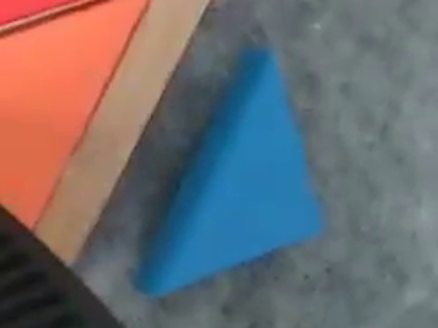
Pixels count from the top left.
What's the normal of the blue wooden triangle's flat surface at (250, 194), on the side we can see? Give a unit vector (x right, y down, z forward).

[0.46, 0.21, -0.86]

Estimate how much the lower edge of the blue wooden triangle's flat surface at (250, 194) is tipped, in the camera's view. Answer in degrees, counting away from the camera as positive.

16

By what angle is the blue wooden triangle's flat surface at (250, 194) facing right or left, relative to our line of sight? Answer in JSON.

{"direction": "right", "degrees": 30}

